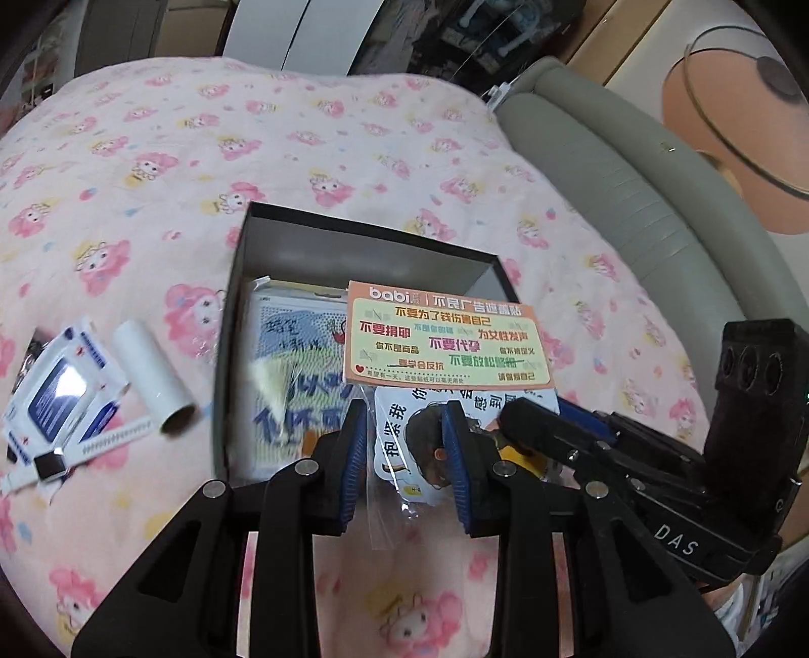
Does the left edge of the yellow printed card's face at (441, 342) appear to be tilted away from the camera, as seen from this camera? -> no
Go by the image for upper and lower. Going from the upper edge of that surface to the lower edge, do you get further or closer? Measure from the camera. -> closer
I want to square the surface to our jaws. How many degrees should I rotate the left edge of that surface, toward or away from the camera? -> turn it away from the camera by 12°
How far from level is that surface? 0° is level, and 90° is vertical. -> 13°
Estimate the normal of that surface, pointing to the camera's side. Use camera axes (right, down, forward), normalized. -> x=0.23, y=-0.48, z=-0.85
